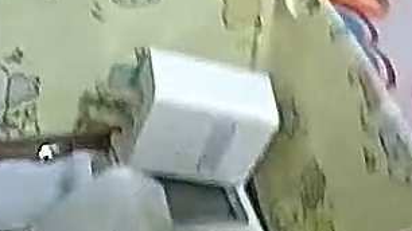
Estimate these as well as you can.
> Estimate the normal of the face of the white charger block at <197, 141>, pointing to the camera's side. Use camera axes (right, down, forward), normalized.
[0.13, 0.66, -0.74]
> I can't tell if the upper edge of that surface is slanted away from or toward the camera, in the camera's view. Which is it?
Toward the camera
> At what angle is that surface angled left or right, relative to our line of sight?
Right by 10 degrees
